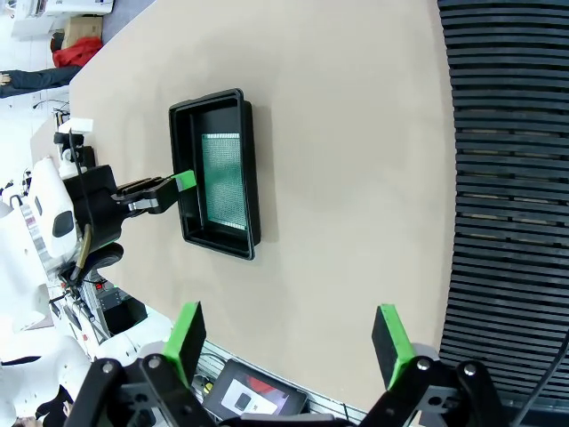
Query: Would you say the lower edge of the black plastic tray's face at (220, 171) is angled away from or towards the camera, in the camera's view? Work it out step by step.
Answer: Normal (right, down, forward): [-0.59, 0.23, -0.77]
Result: Away
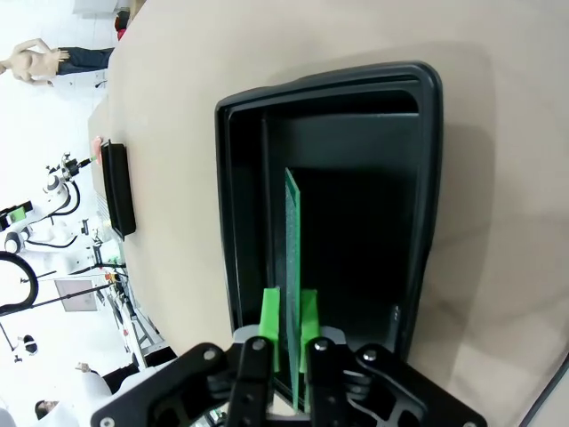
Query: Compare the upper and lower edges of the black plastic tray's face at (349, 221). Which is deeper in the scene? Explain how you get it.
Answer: Normal (right, down, forward): [-0.76, 0.17, -0.63]
Result: Lower
